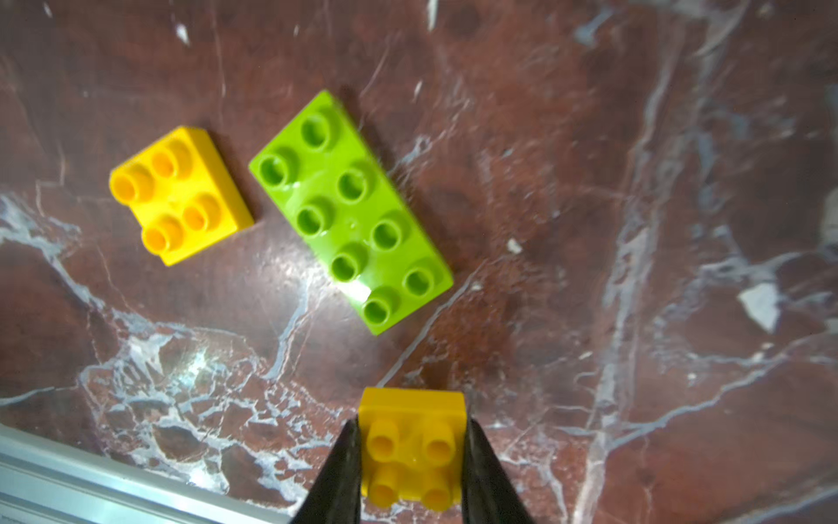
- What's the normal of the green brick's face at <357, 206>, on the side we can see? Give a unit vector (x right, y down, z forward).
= x=-0.05, y=0.27, z=-0.96
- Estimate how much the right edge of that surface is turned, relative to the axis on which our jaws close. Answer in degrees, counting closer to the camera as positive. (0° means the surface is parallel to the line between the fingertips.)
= 4
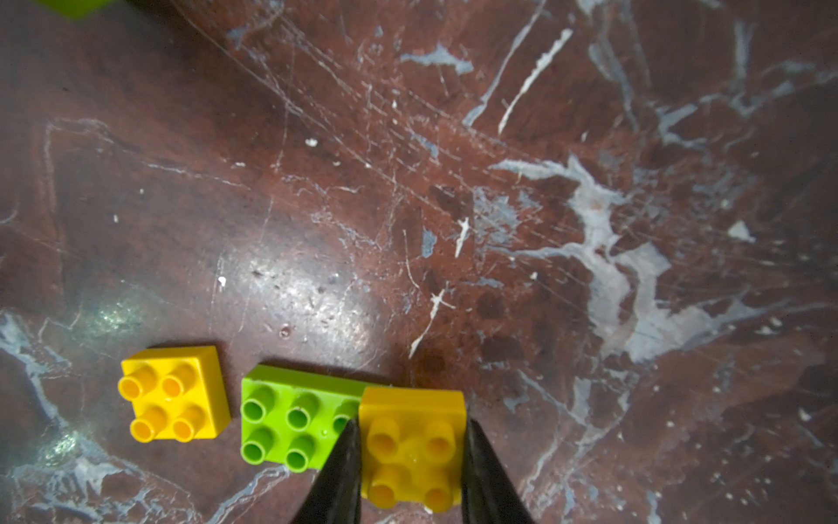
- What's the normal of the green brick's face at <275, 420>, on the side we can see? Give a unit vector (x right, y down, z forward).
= x=-0.05, y=0.13, z=-0.99
